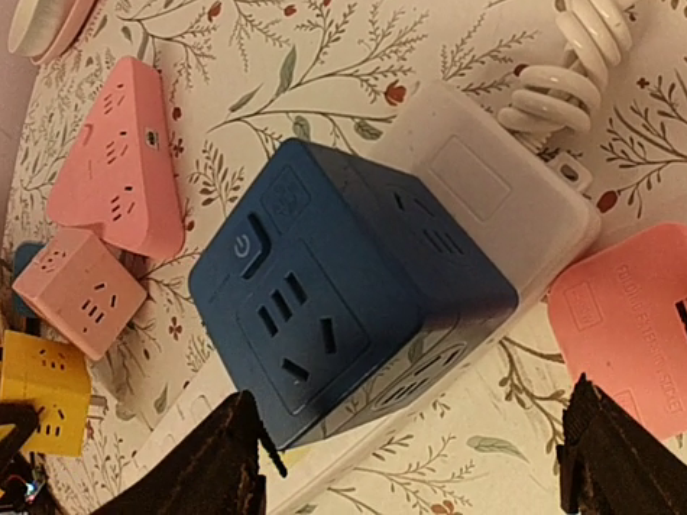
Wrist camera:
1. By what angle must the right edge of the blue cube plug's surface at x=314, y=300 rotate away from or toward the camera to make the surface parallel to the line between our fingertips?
Turn it 29° away from the camera
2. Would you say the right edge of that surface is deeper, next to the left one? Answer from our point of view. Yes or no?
No
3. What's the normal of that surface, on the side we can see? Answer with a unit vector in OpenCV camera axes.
(-0.61, -0.04, -0.79)
